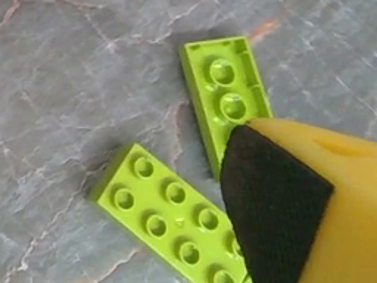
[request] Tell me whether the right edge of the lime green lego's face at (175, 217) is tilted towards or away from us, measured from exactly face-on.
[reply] Away.
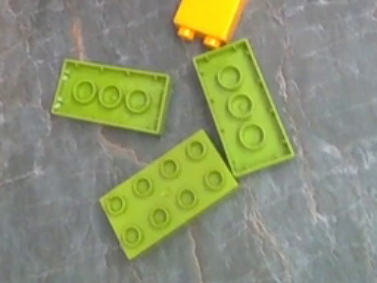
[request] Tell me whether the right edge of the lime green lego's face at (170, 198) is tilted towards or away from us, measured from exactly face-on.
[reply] Towards.
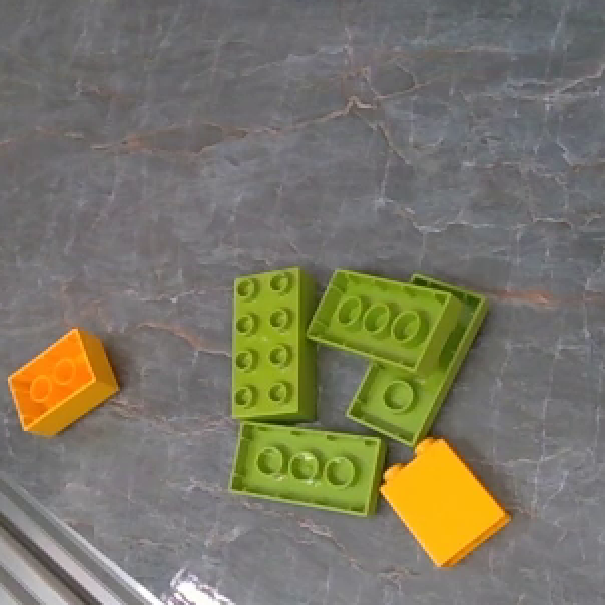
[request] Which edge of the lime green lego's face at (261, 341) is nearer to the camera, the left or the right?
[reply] Right.
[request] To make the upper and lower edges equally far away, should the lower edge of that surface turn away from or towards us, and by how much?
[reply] Turn it 19° away from us.
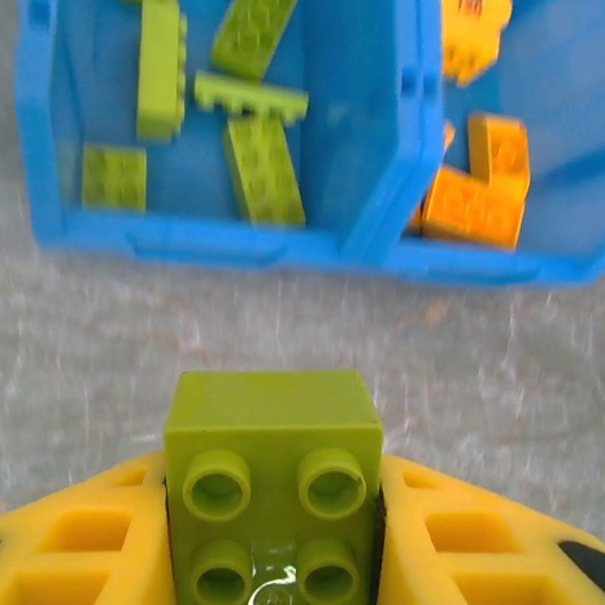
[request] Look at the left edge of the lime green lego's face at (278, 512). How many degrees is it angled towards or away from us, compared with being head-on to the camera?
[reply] 3° towards.
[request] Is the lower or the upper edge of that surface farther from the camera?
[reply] Lower.
